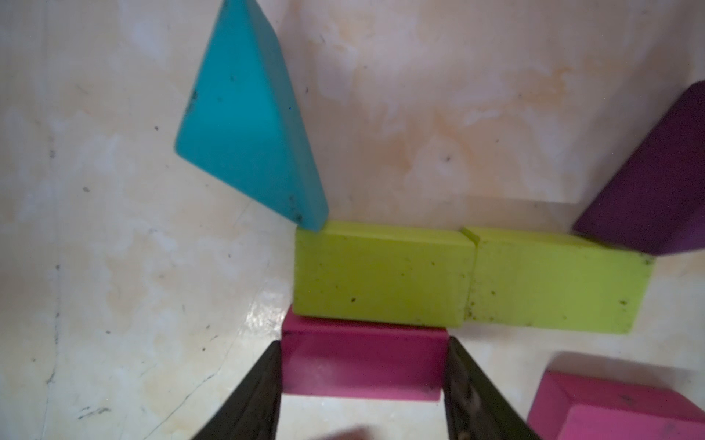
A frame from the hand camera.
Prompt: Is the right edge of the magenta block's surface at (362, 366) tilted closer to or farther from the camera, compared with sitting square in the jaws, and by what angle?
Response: 1 degree farther

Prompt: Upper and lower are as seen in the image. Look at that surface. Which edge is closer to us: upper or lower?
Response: Upper

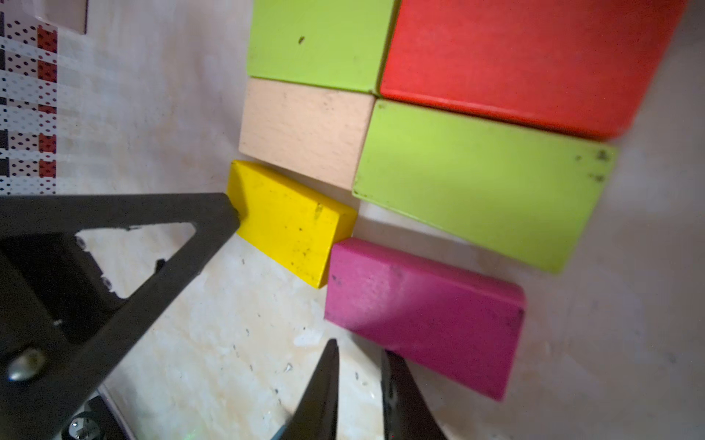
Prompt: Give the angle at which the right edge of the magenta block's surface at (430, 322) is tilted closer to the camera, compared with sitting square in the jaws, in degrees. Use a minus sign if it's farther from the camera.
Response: 28

